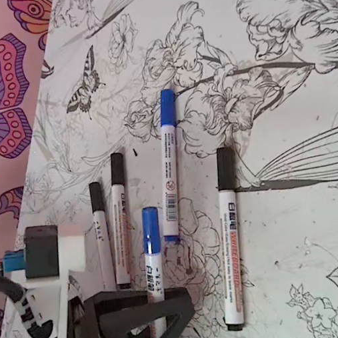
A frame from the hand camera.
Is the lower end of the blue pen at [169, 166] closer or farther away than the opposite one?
Closer

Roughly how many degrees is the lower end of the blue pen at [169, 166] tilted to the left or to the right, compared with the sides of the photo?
2 degrees right

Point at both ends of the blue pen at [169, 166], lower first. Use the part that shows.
[171, 242] and [167, 88]

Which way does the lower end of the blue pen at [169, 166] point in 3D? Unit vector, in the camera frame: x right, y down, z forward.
[0.03, 0.98, -0.17]

